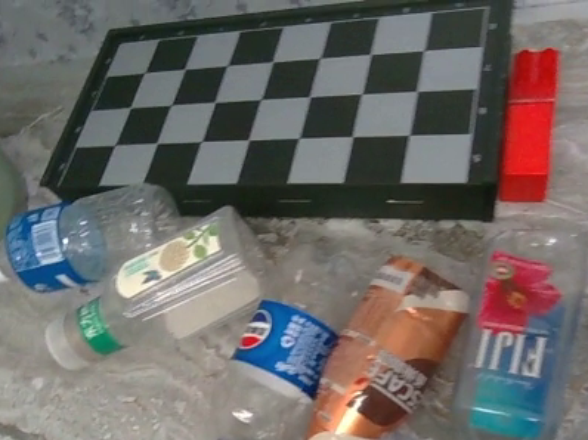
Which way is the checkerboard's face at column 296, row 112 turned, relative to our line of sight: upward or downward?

upward

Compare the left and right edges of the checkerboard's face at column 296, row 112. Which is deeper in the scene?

the left edge

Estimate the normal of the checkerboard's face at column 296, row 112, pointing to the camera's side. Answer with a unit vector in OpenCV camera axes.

x=-0.27, y=-0.58, z=-0.77

